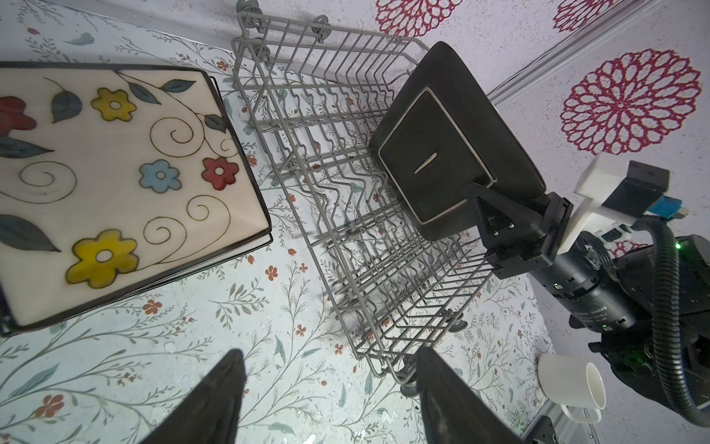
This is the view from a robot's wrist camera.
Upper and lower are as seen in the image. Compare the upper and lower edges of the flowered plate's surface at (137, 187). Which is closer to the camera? The lower edge.
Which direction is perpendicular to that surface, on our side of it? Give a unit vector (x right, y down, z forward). (0.57, -0.31, -0.76)
